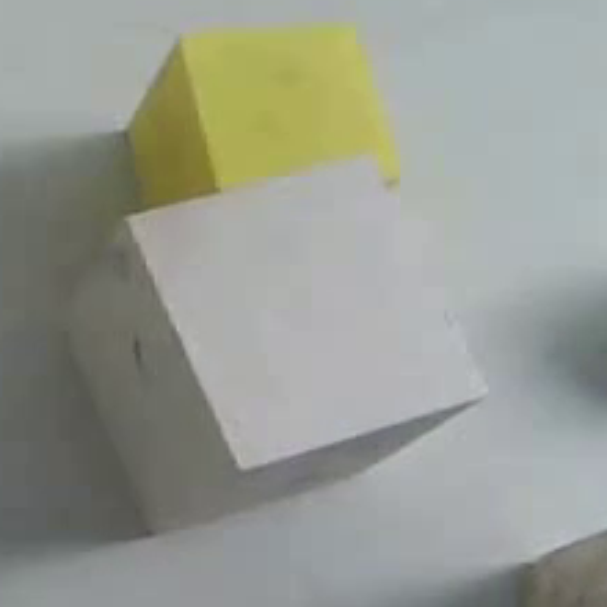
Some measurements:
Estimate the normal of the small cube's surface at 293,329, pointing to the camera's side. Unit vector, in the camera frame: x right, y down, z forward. [0.37, -0.40, -0.84]
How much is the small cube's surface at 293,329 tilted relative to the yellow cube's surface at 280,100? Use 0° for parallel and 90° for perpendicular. 1°.
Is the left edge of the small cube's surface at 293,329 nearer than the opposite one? Yep.
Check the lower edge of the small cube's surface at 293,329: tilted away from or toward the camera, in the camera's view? Toward the camera.
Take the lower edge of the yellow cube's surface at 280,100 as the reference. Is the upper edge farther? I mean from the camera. Yep.
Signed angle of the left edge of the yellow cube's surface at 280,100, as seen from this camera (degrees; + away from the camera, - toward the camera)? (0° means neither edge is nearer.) -25
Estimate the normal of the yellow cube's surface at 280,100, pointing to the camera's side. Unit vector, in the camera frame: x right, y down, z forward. [0.38, -0.39, -0.84]
